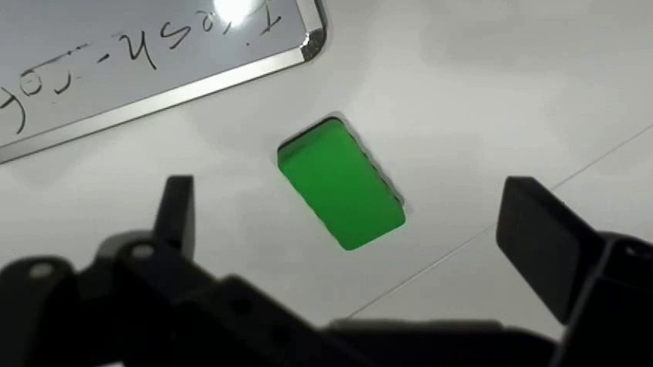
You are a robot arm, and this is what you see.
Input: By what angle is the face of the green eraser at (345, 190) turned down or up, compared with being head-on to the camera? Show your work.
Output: Normal (right, down, forward): x=0.14, y=0.51, z=-0.85
Result: 32 deg down.
